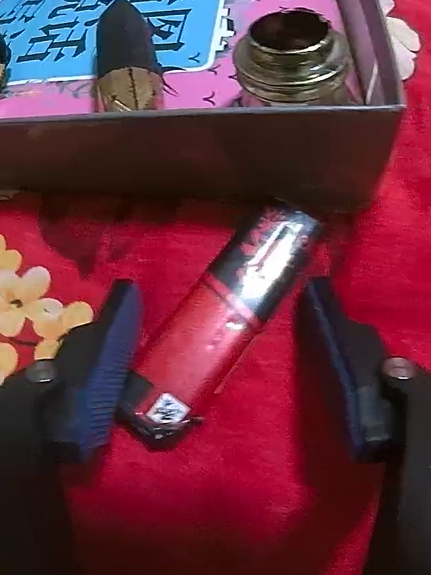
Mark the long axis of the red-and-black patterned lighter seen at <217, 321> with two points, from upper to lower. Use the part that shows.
<293, 204> and <137, 434>
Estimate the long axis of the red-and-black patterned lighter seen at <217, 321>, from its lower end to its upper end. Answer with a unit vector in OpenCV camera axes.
[0.55, -0.81, 0.23]
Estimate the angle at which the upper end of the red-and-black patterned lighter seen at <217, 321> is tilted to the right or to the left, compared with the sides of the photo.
to the right by 34 deg
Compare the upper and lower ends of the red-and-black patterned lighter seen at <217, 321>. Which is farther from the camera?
the upper end
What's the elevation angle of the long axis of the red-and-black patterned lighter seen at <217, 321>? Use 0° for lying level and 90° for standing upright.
1 deg
